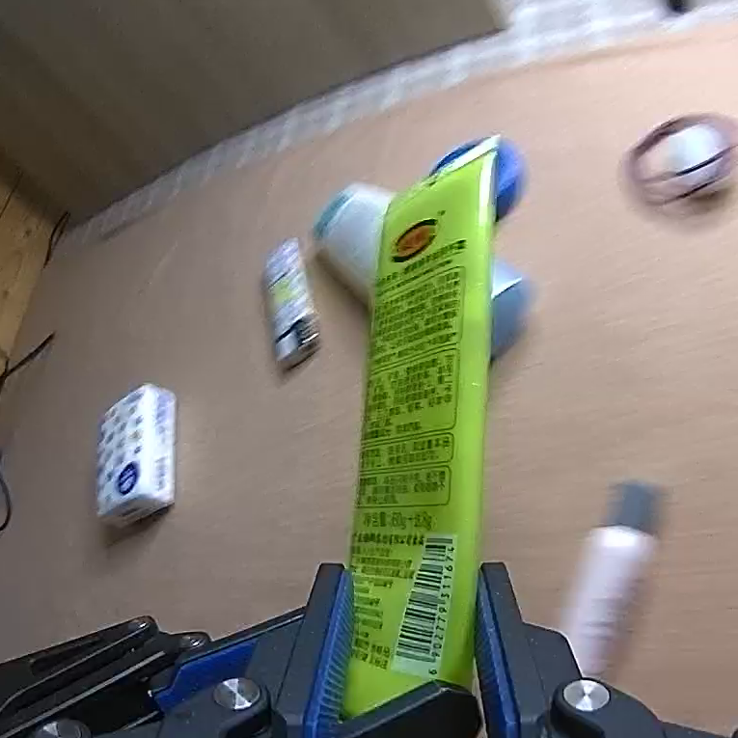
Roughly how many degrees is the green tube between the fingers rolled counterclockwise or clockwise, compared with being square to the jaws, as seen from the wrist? CW by 4 degrees
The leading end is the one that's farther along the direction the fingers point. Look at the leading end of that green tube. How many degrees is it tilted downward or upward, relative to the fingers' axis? up by 62 degrees
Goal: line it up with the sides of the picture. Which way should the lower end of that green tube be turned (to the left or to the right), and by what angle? turn it right by 4 degrees
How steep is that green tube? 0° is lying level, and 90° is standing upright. 5 degrees
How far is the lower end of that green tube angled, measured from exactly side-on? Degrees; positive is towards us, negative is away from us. 18
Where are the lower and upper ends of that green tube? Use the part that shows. (406,721) and (442,132)
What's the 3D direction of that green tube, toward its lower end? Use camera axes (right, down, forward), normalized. [-0.08, 0.94, -0.32]
